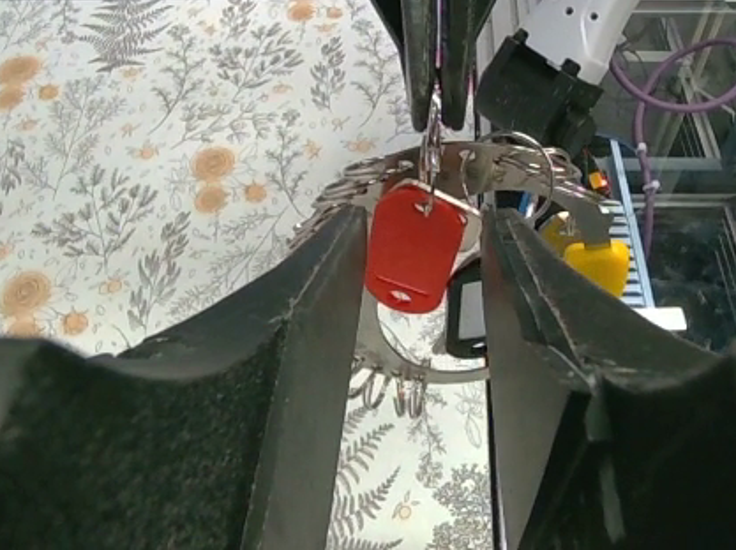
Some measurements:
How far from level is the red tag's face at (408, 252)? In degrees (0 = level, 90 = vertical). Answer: 65 deg.
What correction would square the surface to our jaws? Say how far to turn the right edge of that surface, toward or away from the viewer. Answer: Turn it away from the viewer by 8 deg.
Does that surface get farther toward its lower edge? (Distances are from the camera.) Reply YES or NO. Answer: YES
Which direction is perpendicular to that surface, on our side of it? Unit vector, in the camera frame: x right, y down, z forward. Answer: [-0.21, 0.57, -0.80]
